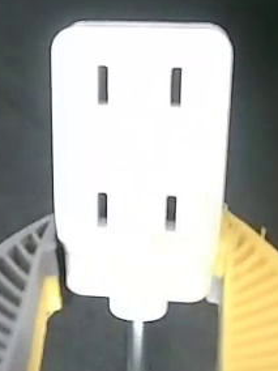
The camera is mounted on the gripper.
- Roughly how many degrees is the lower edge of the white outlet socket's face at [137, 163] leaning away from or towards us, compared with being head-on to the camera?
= 20 degrees away
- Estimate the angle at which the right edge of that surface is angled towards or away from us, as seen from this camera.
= 5 degrees towards
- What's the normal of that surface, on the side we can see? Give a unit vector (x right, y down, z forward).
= x=-0.07, y=0.37, z=-0.93
